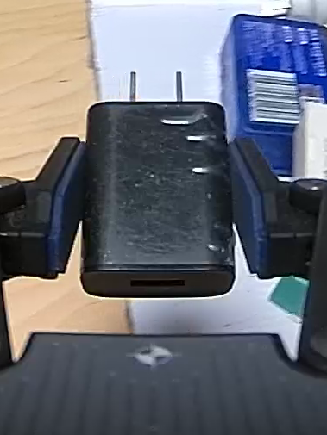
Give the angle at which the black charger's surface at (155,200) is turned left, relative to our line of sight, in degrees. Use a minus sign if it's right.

2

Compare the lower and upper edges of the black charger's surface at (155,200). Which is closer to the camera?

Lower

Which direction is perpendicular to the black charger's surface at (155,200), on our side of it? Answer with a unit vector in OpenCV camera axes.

x=-0.01, y=-0.43, z=-0.90

